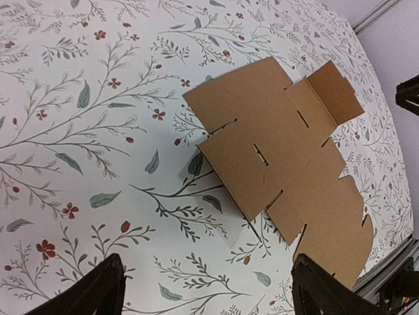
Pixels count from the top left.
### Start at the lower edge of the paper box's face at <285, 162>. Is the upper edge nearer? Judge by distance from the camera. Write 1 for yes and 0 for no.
0

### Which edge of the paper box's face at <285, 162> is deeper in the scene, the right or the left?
Right

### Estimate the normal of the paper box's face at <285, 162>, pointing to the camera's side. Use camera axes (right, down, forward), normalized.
x=0.36, y=-0.26, z=-0.89

